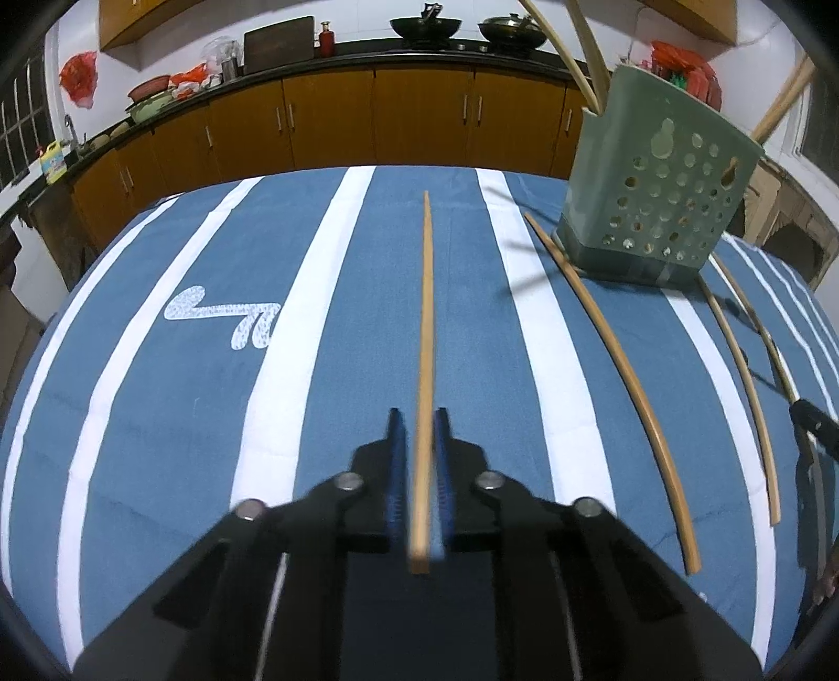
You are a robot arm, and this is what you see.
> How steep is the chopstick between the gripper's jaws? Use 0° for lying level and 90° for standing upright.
1°
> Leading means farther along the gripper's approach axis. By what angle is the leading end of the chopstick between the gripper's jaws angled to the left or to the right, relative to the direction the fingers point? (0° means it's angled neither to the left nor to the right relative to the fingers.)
to the right by 3°
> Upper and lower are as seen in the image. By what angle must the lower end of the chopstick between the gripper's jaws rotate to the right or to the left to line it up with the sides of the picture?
turn it to the right by 1°
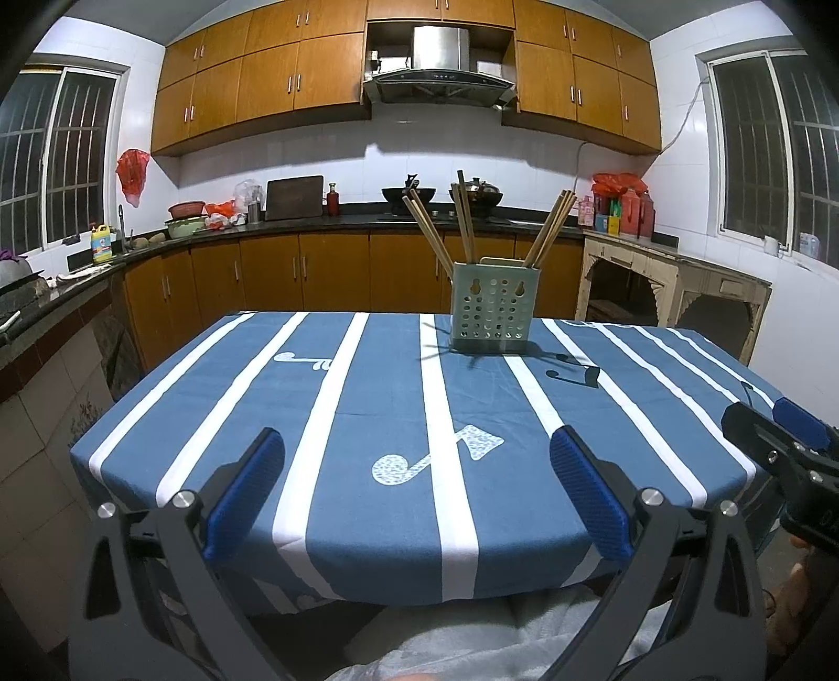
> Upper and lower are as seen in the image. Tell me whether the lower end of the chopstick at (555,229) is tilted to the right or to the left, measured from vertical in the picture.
to the left
